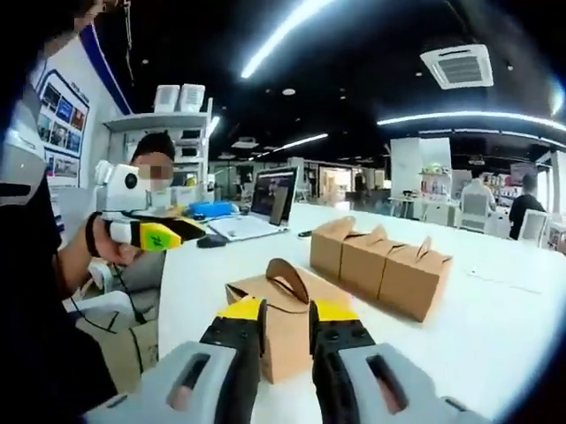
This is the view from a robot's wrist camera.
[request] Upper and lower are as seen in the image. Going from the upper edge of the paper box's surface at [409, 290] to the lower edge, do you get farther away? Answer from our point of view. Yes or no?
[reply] Yes.
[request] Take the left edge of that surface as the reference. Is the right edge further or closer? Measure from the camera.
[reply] Closer.
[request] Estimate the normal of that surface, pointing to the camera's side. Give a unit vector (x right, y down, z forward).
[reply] x=-0.89, y=0.09, z=-0.45
